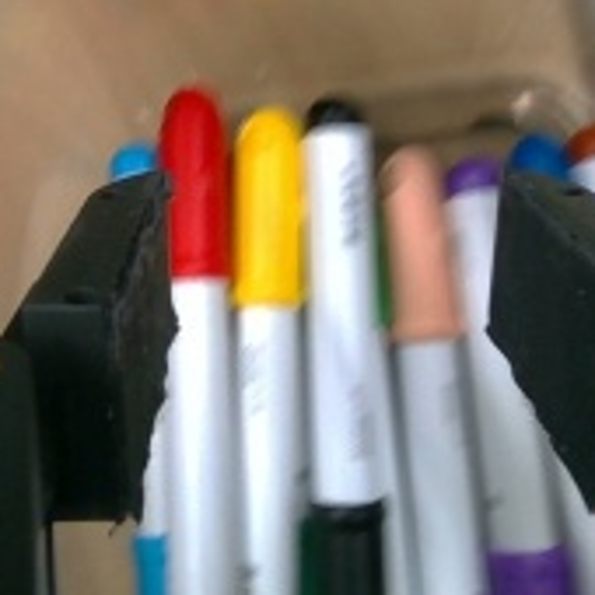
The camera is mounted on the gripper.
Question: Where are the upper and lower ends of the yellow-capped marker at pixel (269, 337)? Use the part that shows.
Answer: (268, 110) and (270, 593)

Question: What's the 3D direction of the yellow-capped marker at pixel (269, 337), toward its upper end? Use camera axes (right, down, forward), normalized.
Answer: x=-0.01, y=-1.00, z=0.07

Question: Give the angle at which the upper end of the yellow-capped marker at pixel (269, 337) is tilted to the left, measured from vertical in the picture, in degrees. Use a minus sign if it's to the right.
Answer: 0

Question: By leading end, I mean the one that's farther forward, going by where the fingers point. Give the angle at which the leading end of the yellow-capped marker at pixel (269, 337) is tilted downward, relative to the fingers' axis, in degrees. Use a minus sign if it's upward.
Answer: -59

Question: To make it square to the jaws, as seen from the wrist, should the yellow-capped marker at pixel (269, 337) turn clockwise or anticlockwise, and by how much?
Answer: turn it clockwise by 1 degree

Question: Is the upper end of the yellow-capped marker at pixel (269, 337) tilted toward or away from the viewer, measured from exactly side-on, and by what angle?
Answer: away by 1 degree

